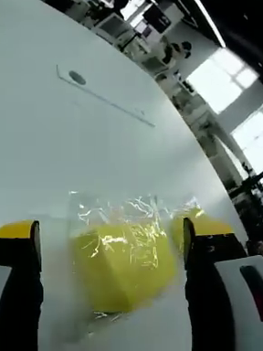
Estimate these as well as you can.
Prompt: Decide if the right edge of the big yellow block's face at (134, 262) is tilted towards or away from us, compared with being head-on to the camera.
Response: Away.

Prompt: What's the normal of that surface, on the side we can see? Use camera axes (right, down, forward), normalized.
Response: (0.68, -0.51, -0.52)

